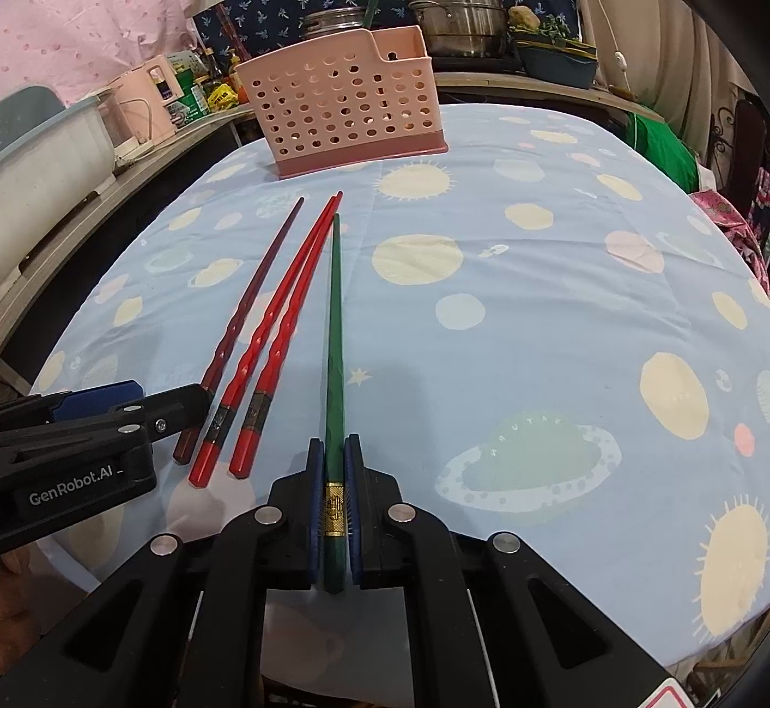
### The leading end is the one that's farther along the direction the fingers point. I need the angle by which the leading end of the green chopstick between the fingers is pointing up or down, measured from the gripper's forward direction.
34 degrees up

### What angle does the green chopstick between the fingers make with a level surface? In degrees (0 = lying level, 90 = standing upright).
4 degrees

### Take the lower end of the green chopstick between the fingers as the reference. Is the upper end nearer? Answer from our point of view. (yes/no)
no

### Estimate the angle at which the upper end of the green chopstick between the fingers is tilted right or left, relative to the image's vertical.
0 degrees

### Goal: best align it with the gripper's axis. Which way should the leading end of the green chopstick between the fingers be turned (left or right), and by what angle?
0 degrees

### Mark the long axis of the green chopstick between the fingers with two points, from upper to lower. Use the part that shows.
(335, 214) and (335, 593)

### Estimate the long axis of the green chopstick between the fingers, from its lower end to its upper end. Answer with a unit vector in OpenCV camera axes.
(-0.10, -0.73, 0.68)

